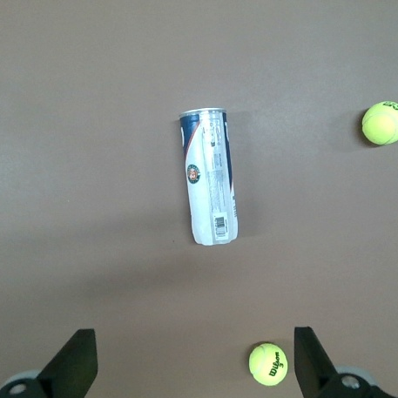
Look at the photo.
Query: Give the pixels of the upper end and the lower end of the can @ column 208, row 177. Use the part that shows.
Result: column 201, row 108 and column 216, row 244
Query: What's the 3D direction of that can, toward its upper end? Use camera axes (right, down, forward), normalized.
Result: [-0.12, -0.98, -0.13]
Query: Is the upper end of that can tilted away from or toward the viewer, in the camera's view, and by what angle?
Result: 4° toward the viewer
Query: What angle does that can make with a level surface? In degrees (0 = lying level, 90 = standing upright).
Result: 0°
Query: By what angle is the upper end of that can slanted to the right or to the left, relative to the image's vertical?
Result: 6° to the left
